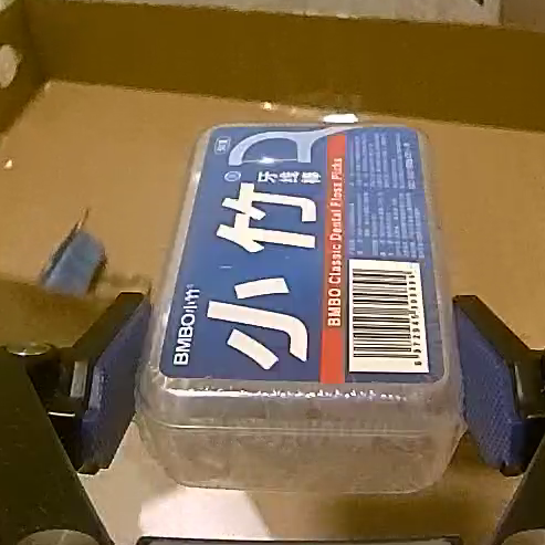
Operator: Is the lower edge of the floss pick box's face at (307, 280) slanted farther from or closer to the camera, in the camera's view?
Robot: Closer to the camera.
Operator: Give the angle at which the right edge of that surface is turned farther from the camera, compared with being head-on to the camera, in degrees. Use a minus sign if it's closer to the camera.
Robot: -2
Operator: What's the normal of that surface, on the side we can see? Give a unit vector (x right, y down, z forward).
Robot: (-0.06, -0.71, -0.70)
